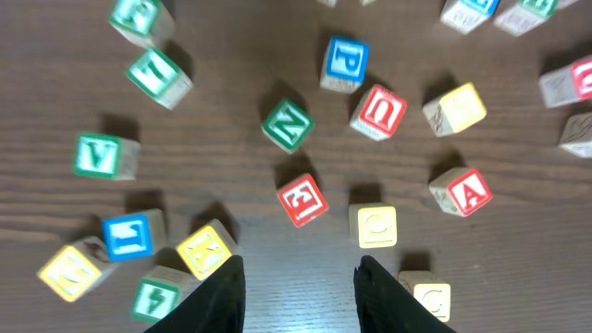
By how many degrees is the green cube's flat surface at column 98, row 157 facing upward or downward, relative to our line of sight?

up by 3°

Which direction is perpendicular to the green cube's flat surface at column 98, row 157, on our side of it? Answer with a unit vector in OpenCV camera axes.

[0.06, -0.01, -1.00]

